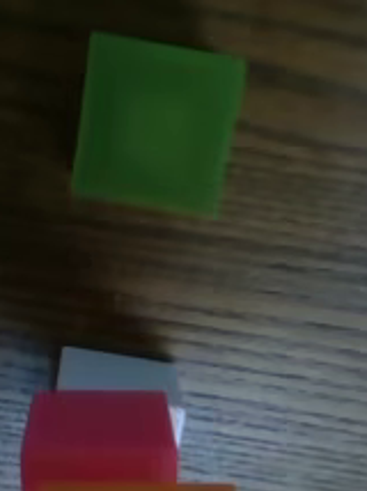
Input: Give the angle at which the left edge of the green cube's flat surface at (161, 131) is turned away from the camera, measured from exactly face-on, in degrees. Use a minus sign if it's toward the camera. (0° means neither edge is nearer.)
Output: -2
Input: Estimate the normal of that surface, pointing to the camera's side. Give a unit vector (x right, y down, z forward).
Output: [0.07, 0.16, -0.98]
